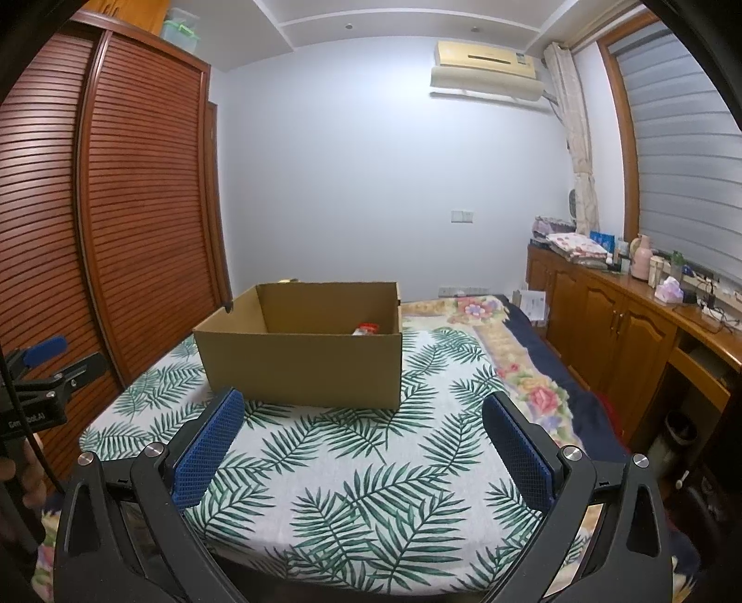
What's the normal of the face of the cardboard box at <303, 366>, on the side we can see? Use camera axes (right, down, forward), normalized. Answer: (-0.05, 0.38, -0.93)
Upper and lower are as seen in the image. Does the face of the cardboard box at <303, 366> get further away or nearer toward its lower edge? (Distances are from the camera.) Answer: Further away.
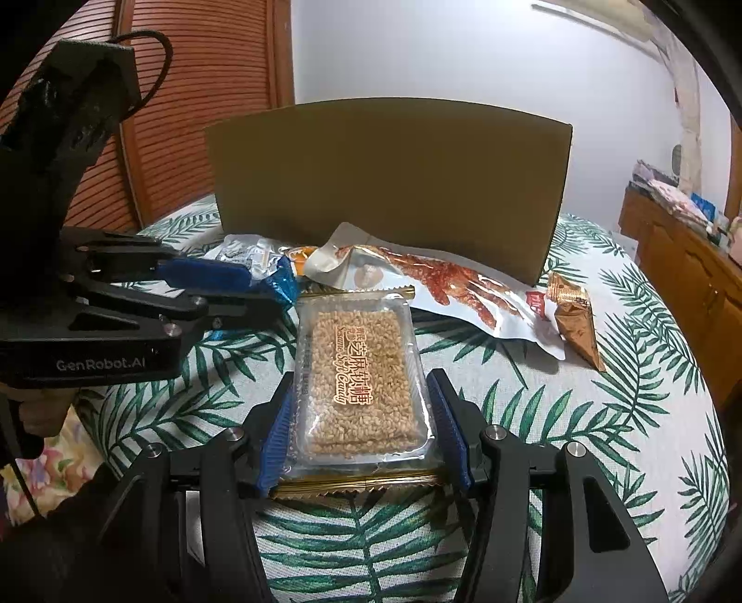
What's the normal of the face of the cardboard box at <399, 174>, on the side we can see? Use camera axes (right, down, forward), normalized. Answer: (-0.33, 0.60, -0.73)
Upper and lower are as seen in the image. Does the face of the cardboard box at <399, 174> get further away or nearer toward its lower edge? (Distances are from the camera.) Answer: Further away.
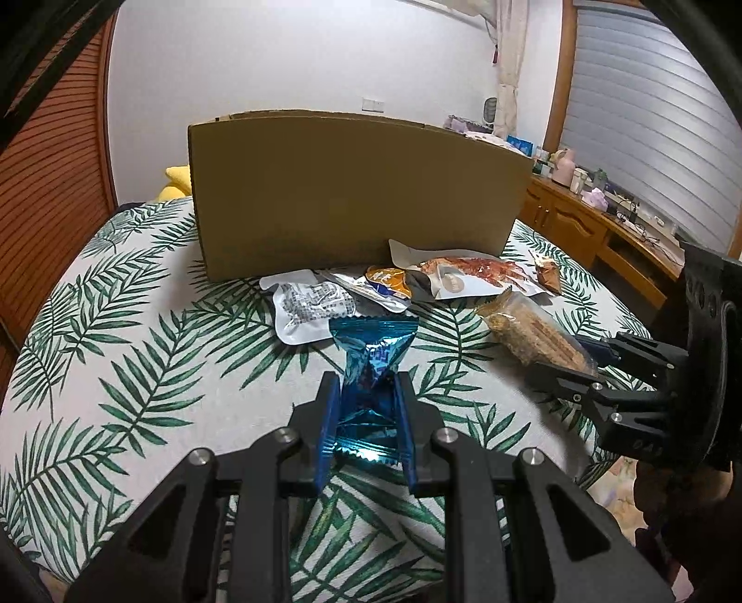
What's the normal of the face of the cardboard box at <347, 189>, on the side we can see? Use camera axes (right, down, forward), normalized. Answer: (0.35, 0.65, -0.67)
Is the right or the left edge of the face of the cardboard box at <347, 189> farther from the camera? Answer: The right edge.
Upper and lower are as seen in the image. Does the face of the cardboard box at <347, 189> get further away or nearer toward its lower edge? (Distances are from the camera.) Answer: Further away.
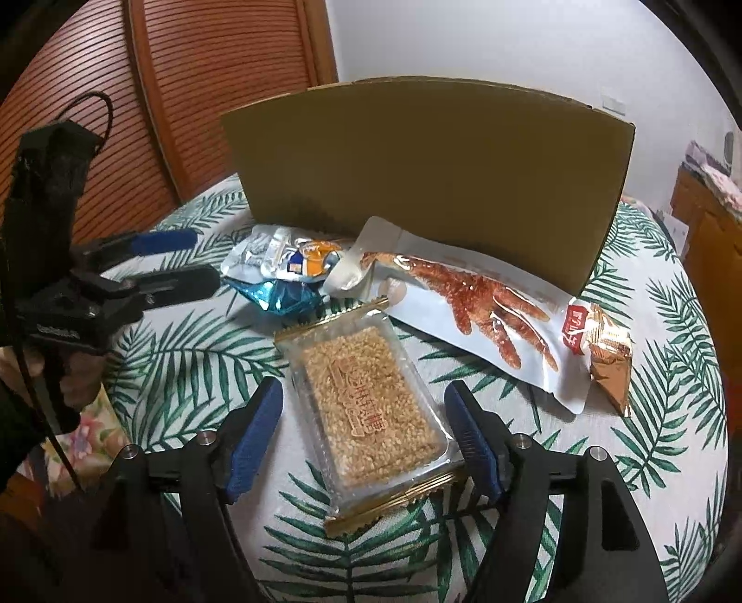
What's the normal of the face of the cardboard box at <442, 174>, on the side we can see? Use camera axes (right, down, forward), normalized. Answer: (-0.46, 0.69, -0.56)
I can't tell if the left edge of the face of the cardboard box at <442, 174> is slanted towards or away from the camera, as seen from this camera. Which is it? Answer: Away from the camera.
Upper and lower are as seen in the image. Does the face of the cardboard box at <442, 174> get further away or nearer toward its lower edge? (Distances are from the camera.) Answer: Further away.
